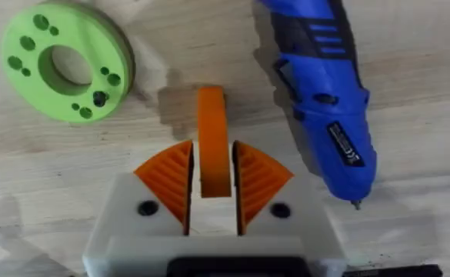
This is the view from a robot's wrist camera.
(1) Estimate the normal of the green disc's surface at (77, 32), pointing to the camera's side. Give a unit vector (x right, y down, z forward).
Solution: (0.07, 0.54, -0.84)
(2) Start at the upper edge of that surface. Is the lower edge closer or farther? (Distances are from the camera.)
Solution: farther
